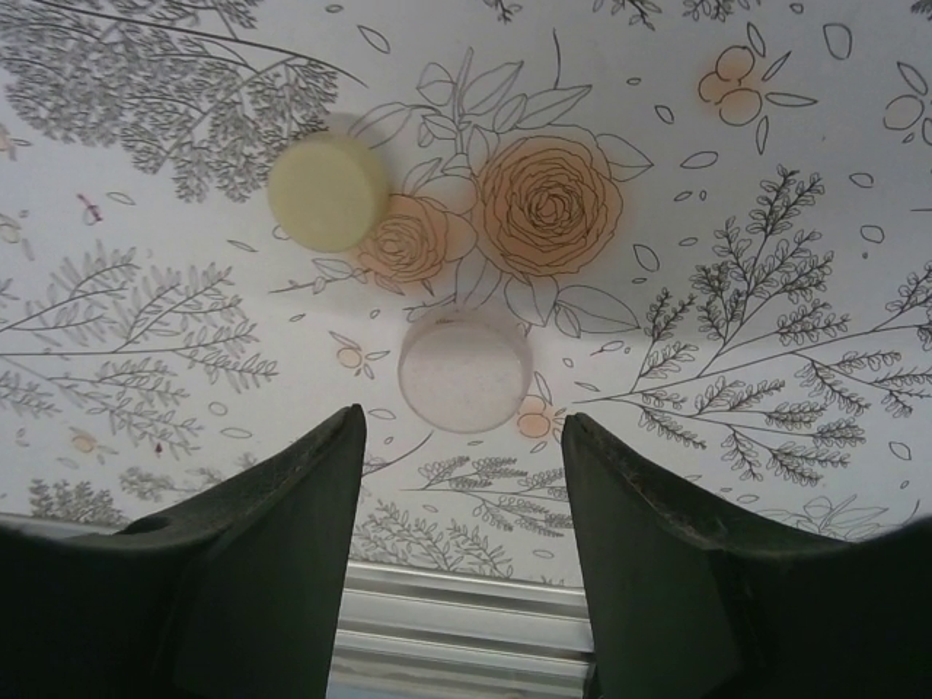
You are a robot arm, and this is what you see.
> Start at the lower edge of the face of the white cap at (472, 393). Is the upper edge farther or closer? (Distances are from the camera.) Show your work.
Normal (right, down, forward): [-0.20, 0.35, -0.91]
Result: closer
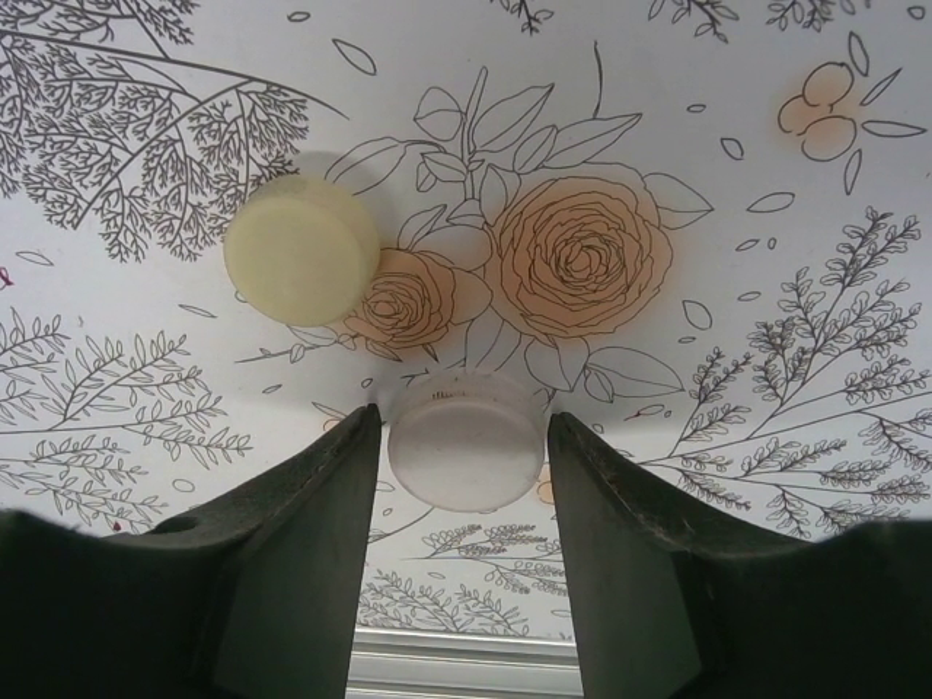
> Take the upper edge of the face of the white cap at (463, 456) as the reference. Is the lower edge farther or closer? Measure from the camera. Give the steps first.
Normal (right, down, forward): [-0.01, 0.53, -0.85]
Result: farther
